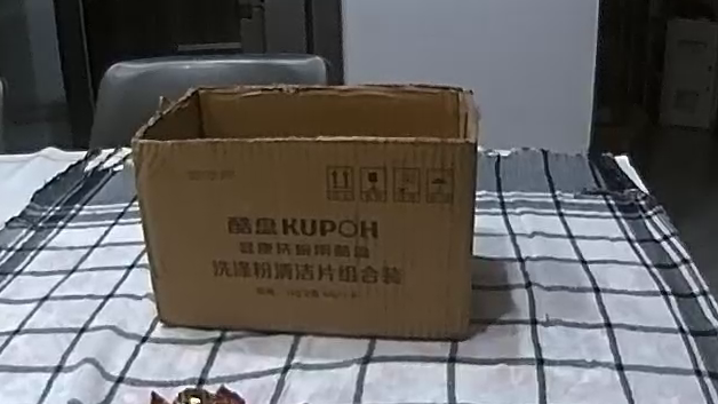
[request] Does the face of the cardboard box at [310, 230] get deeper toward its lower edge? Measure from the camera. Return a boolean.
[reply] true
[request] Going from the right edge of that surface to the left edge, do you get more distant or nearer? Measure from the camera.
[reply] more distant
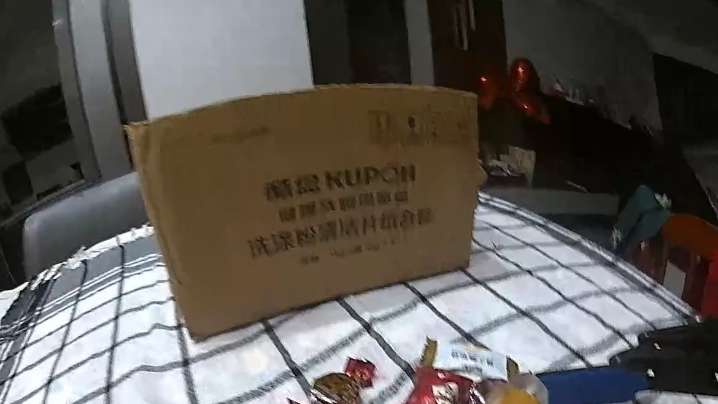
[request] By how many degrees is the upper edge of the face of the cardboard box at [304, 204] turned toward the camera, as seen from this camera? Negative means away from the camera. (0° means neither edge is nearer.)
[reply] 13
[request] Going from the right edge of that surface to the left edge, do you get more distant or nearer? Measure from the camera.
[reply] nearer
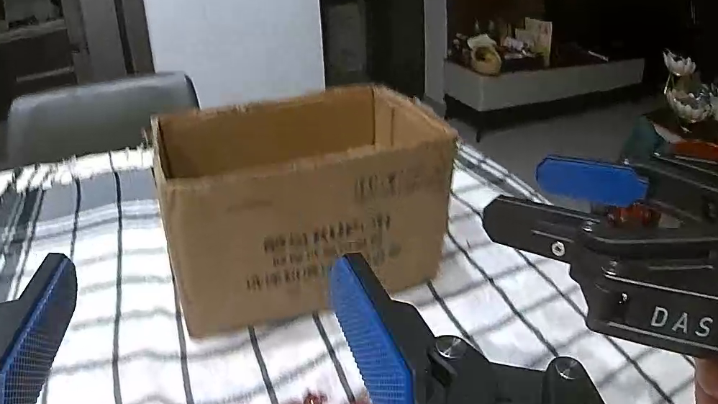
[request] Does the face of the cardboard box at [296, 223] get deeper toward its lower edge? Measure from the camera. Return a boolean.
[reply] true
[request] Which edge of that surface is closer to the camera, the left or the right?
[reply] left
